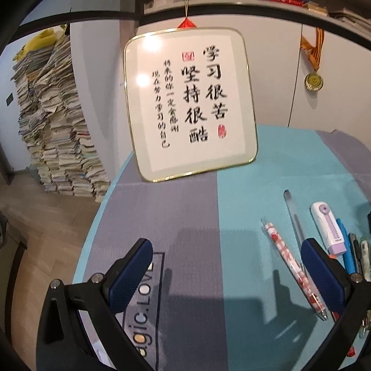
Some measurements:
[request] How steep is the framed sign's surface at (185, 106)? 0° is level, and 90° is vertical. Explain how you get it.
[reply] Normal (right, down, forward): x=0.06, y=0.28, z=-0.96
Up: x=-0.15, y=-0.72, z=-0.68
Result: 64°
